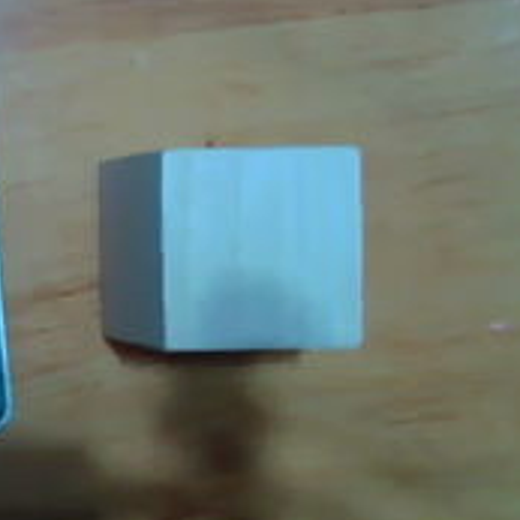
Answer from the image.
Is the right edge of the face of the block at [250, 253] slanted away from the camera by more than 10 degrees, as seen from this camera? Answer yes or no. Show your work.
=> Normal (right, down, forward): x=0.39, y=0.08, z=-0.92
Result: yes
